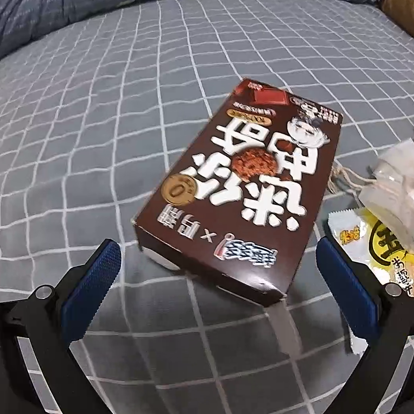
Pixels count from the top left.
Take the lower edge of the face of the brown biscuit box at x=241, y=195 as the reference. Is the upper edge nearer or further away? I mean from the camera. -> Further away.
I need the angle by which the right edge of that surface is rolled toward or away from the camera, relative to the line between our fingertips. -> 2° toward the camera.
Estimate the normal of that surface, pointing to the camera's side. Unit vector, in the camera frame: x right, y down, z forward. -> (-0.06, -0.43, -0.90)
